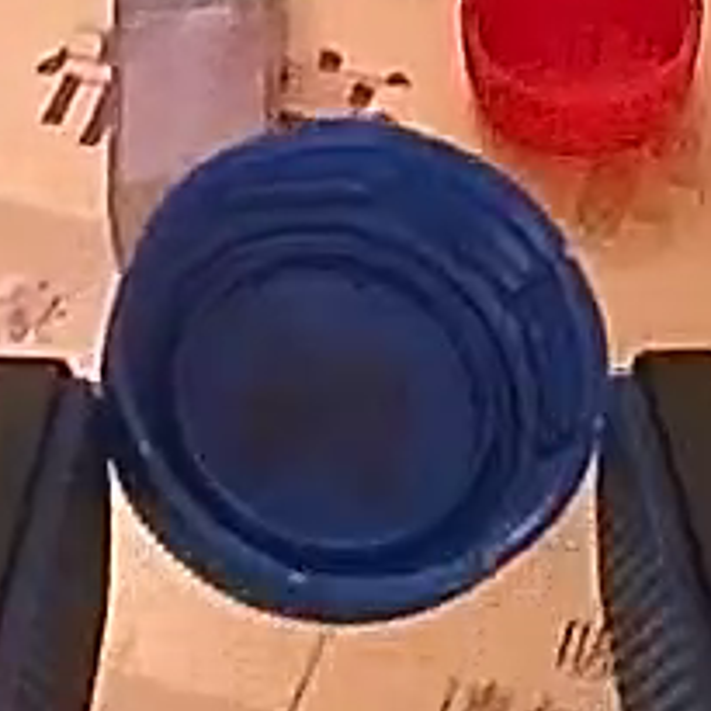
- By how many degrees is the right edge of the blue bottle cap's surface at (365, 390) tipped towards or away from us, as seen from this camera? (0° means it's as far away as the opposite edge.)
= Away from us by 5 degrees
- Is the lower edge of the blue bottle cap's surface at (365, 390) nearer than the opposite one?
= Yes
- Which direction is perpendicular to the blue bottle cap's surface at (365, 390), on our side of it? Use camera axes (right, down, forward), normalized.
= [0.08, -0.19, -0.98]
